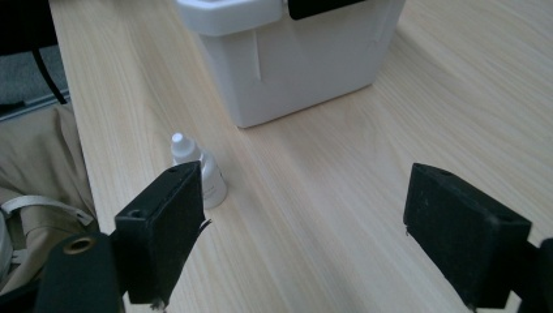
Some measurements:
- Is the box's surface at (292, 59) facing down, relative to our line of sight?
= yes
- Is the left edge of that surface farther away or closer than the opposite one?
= closer
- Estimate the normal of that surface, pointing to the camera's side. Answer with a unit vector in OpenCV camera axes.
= [0.38, 0.82, -0.43]
